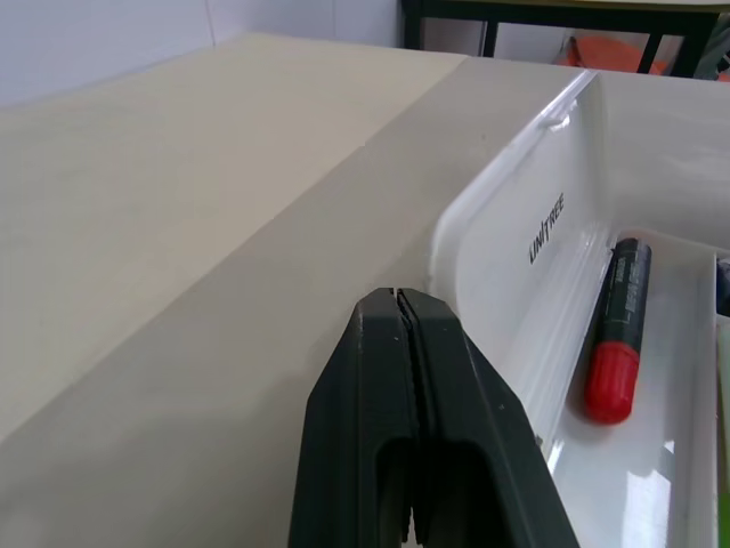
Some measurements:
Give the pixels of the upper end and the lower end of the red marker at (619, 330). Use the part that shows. (634, 239) and (603, 423)
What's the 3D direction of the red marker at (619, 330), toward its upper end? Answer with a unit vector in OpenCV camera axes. (0.49, -0.56, 0.67)
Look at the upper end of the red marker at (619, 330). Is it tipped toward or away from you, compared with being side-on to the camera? Away from me.
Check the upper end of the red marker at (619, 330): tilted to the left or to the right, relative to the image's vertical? To the right.
